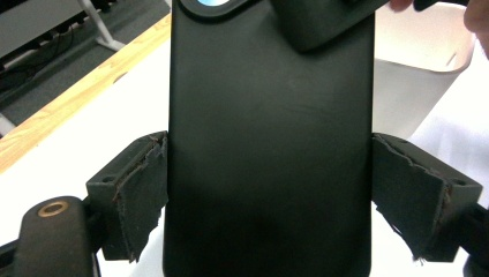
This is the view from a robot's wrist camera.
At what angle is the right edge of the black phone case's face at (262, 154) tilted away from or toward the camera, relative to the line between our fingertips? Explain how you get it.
Normal (right, down, forward): [0.00, -0.07, -1.00]
Line between the fingertips: [1.00, 0.00, 0.00]
Result: 0 degrees
